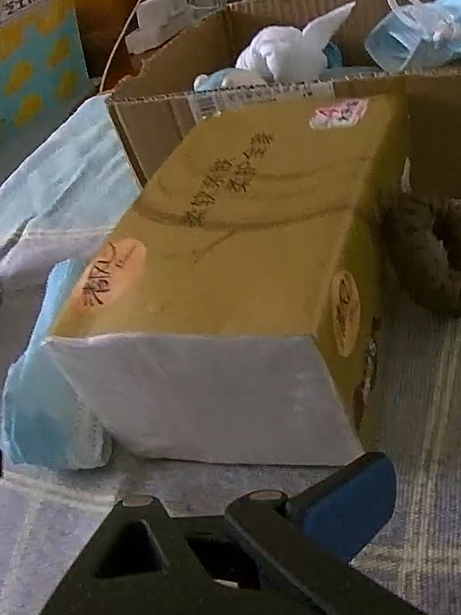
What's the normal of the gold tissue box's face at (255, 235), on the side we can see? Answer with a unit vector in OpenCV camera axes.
x=-0.35, y=-0.69, z=-0.63
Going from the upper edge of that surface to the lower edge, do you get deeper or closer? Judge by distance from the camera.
closer
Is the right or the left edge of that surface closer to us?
right
